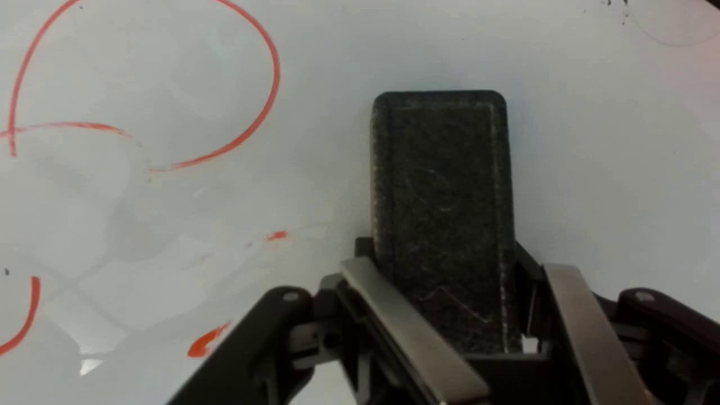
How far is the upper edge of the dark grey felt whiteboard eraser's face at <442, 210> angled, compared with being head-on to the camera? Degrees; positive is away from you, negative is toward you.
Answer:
7
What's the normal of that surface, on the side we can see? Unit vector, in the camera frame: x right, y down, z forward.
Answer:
(0.04, -0.14, -0.99)
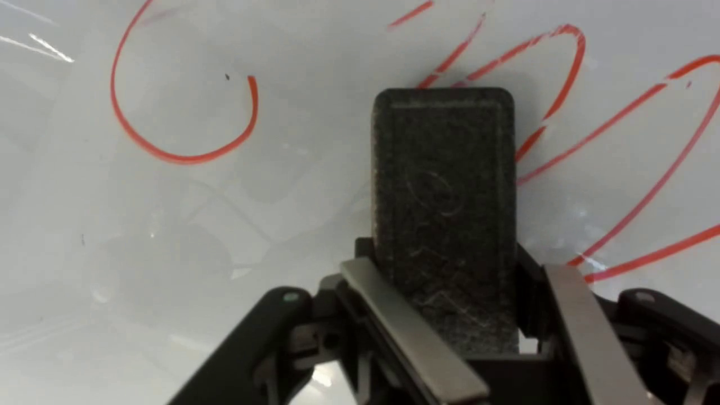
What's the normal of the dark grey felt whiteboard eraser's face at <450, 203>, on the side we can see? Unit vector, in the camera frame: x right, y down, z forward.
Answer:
(-0.01, 0.00, -1.00)
